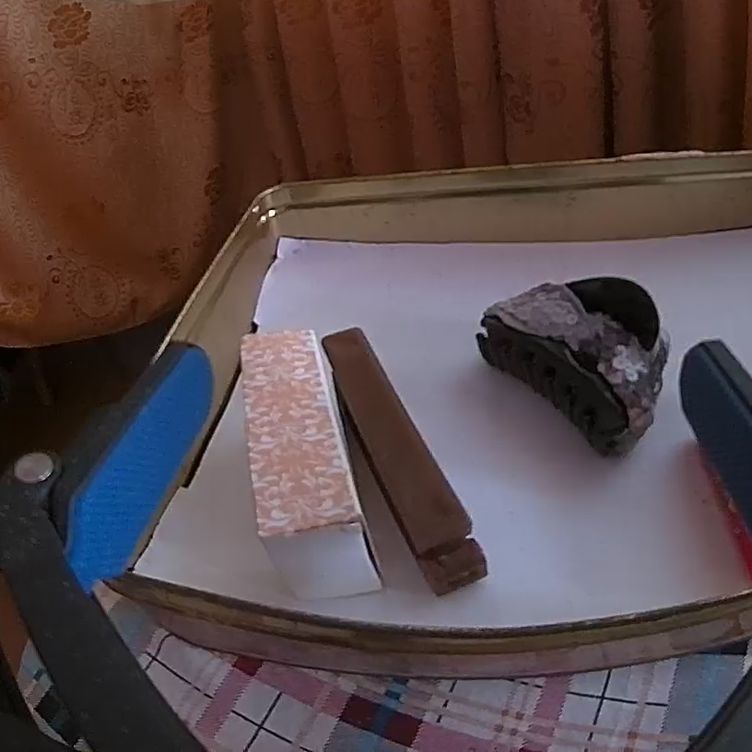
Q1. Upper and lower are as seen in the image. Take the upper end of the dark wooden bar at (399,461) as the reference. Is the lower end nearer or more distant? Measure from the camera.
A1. Nearer

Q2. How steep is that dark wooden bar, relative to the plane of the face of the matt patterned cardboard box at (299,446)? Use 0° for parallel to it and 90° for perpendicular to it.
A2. 1 deg

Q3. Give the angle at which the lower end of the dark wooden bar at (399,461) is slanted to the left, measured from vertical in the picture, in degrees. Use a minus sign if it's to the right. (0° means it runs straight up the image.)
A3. -27

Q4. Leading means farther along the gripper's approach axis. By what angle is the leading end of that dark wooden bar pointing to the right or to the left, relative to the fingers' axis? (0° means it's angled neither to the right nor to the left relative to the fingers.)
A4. Left by 24 deg

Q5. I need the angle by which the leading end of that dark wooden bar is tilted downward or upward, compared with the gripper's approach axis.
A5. Up by 10 deg

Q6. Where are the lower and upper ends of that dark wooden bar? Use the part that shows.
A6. (466,586) and (338,331)

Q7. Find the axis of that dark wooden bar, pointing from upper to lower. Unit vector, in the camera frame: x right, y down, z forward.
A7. [0.31, 0.65, -0.69]

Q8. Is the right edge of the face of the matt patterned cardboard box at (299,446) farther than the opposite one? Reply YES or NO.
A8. NO

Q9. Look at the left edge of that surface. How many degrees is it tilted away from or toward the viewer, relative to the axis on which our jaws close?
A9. Away by 2 deg

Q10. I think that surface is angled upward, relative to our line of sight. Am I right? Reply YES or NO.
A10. YES

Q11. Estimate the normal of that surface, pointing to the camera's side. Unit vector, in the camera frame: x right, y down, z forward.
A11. [-0.10, -0.72, -0.69]

